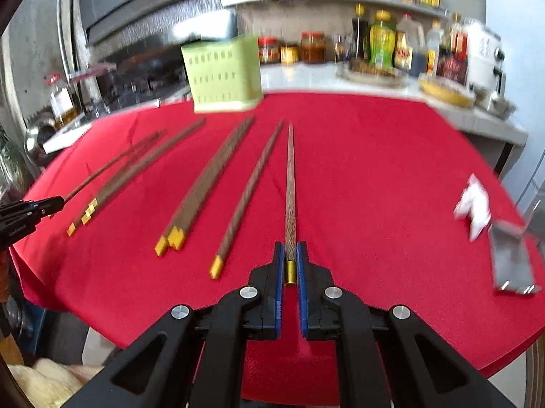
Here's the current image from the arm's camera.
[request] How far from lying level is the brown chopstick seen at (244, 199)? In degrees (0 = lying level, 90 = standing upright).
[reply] 1 degree.
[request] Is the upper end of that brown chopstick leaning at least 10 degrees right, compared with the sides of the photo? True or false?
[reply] True.
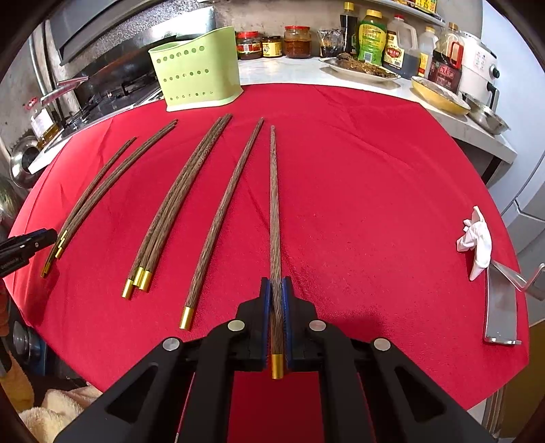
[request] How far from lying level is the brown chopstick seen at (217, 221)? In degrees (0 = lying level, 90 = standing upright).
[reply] 0 degrees.
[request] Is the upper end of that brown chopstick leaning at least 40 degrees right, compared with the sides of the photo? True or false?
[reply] False.
